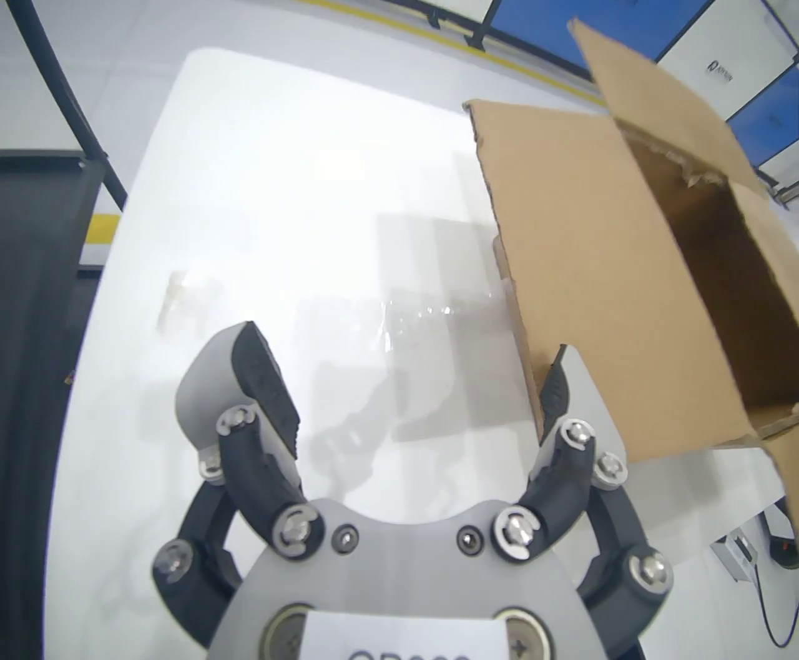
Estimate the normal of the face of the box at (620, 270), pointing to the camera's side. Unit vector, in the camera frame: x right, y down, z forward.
[0.12, -0.29, -0.95]
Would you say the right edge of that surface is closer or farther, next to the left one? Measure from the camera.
farther
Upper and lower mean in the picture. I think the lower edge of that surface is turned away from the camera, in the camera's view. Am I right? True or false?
false
